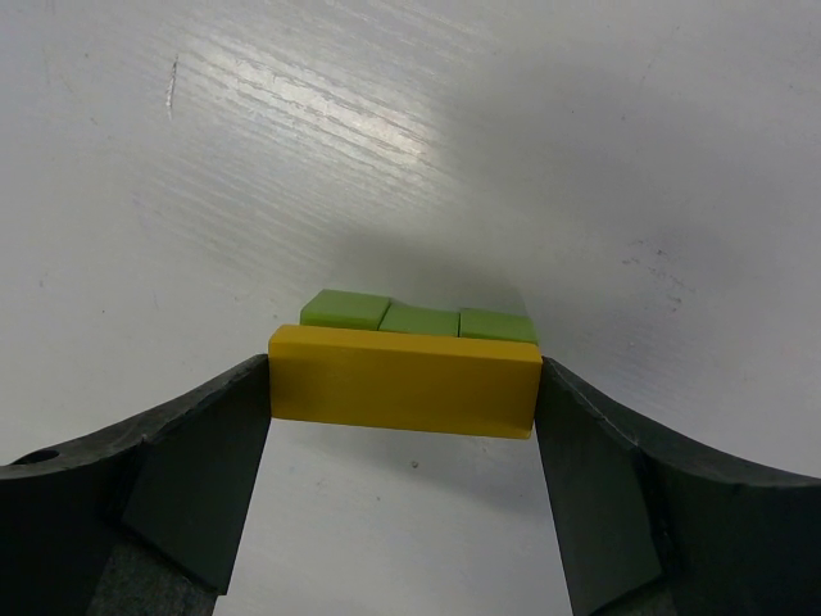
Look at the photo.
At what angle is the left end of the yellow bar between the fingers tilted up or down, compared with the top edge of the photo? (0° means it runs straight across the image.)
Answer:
Up by 6 degrees.
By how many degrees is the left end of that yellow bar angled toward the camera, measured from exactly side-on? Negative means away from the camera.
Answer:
-3
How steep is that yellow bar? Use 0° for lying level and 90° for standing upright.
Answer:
2 degrees.
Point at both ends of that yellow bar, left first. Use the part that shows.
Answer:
<265, 368> and <539, 397>
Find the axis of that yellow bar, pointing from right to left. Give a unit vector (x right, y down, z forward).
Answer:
(-0.99, -0.10, 0.04)
